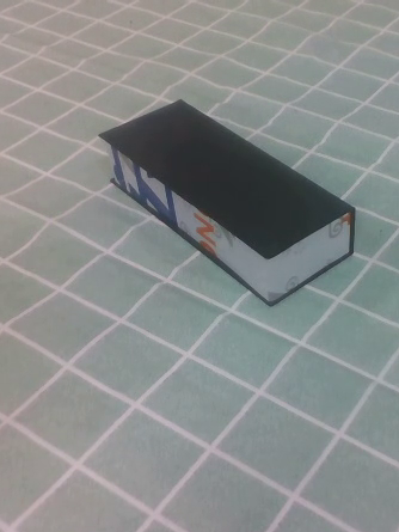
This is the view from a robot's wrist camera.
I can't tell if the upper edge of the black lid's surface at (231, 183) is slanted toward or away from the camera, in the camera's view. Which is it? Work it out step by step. Normal (right, down, forward): [-0.11, -0.74, -0.67]
Result: Away from the camera.
